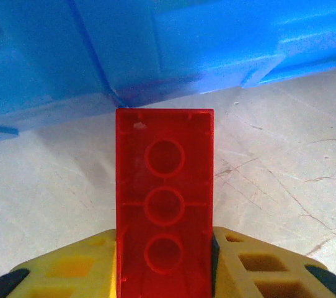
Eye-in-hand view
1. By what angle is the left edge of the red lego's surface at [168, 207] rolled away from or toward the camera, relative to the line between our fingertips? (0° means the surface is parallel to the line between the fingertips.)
2 degrees away
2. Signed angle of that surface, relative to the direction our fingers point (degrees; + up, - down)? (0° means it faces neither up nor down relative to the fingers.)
27
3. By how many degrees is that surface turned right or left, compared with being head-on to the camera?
0 degrees
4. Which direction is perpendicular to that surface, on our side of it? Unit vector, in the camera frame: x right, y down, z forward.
x=-0.01, y=-0.01, z=-1.00
